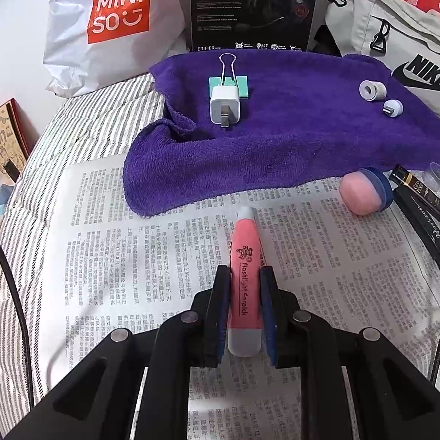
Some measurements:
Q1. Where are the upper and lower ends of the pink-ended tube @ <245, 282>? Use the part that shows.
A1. <245, 206> and <245, 357>

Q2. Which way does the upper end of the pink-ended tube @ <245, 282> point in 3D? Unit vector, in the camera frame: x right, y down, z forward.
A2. (0.05, -0.89, 0.46)

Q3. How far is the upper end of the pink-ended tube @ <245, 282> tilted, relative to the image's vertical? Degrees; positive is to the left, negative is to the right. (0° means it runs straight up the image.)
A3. 0

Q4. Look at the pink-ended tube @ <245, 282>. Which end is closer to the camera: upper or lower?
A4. The lower end

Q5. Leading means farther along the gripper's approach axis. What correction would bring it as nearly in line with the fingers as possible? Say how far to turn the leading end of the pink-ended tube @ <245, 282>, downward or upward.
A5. Turn it 46 degrees downward

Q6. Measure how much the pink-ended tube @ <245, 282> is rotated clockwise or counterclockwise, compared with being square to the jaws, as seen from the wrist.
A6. 0 degrees

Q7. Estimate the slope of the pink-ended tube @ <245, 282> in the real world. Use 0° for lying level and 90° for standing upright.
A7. 5 degrees

